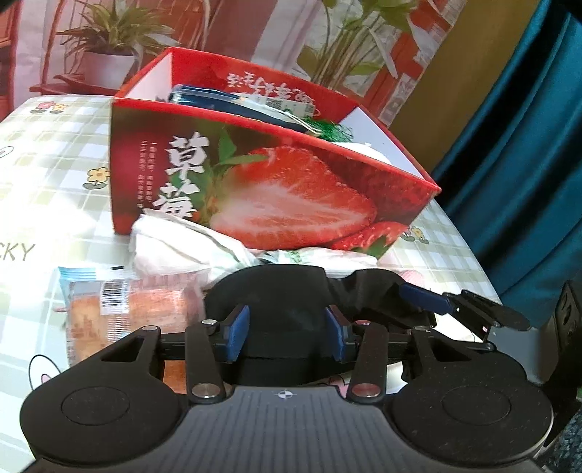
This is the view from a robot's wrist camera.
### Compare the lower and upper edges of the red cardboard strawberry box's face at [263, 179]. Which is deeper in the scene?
lower

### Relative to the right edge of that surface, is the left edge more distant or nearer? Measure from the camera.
nearer

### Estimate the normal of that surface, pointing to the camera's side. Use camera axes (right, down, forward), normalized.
x=0.20, y=0.73, z=-0.65

